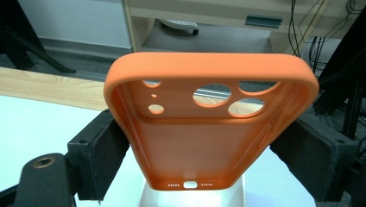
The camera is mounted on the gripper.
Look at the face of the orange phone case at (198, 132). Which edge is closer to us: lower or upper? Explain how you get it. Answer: Normal (right, down, forward): (0.00, 0.76, -0.65)
Result: the upper edge
